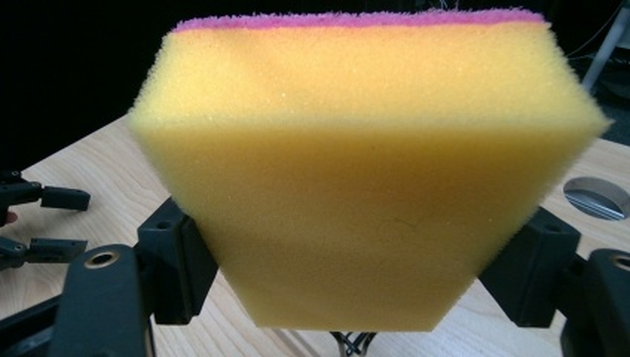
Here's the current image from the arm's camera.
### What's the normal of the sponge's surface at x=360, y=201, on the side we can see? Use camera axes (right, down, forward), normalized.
[-0.07, 0.77, -0.63]

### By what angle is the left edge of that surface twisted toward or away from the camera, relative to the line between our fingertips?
4 deg away from the camera

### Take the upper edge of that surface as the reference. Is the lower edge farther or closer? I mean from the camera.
farther

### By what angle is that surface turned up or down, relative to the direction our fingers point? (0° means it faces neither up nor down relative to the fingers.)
33 deg down

